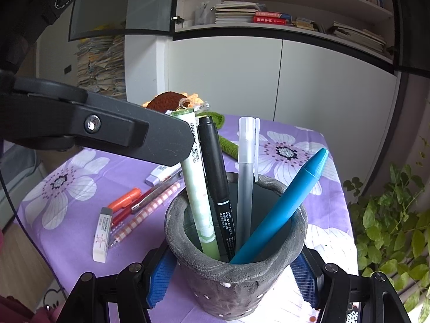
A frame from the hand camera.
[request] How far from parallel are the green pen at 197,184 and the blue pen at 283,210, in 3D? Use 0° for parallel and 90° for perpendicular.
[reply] 32 deg
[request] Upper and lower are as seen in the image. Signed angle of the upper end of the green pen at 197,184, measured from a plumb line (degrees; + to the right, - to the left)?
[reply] -3
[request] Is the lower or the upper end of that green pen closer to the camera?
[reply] Upper
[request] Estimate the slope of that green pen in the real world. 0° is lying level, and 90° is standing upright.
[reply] 74 deg
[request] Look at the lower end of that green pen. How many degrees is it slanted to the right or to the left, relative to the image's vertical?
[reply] 7 deg right
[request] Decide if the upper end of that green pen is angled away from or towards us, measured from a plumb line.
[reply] Away
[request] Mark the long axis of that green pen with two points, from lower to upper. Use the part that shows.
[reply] 209,262 and 190,105
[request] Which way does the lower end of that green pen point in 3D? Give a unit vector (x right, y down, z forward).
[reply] (0.07, 0.97, 0.25)
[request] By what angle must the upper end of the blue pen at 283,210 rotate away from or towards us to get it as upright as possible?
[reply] Turn it 23 deg towards us
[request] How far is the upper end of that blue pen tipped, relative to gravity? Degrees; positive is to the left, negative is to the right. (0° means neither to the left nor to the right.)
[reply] -20
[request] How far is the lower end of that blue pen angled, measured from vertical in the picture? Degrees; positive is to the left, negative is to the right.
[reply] 37
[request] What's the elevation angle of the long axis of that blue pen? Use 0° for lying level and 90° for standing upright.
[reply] 61 deg
